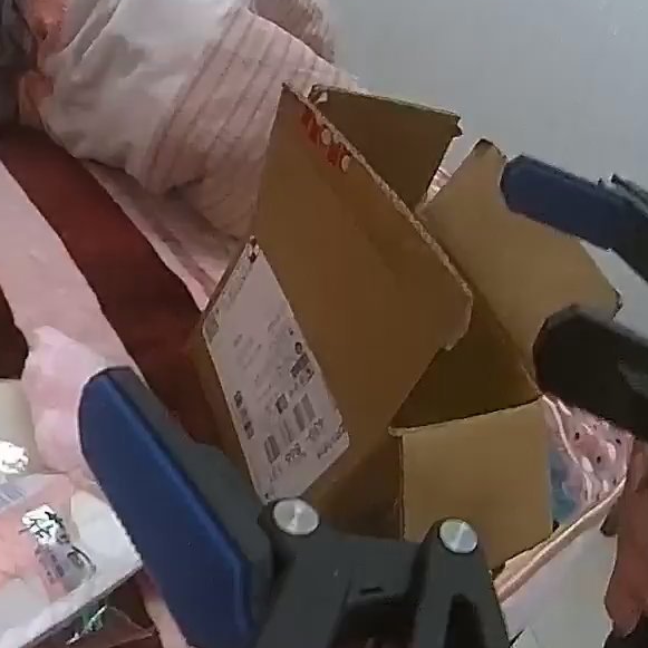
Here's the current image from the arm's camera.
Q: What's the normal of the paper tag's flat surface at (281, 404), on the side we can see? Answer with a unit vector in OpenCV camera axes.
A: (-0.60, 0.21, -0.78)
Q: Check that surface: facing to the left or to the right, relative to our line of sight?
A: Left
